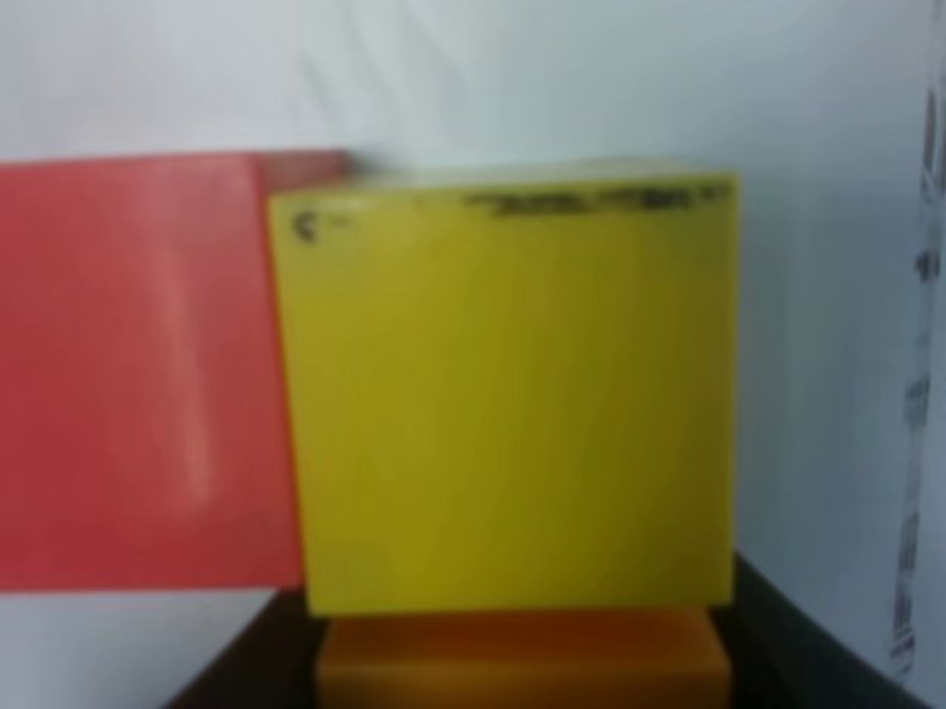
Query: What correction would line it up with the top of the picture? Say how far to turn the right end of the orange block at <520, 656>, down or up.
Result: turn it 1 degree down
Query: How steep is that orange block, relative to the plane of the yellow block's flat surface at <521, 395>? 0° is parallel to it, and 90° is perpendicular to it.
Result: 0 degrees
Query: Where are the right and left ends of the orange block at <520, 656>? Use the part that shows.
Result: <727, 653> and <317, 661>
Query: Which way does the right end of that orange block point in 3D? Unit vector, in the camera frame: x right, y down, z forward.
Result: [1.00, -0.03, -0.02]
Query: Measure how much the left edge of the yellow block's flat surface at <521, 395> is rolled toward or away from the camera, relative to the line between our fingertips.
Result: 2 degrees away from the camera
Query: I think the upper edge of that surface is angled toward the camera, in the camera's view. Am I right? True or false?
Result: true
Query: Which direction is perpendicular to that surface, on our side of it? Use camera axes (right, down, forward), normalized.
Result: [-0.01, 0.25, -0.97]
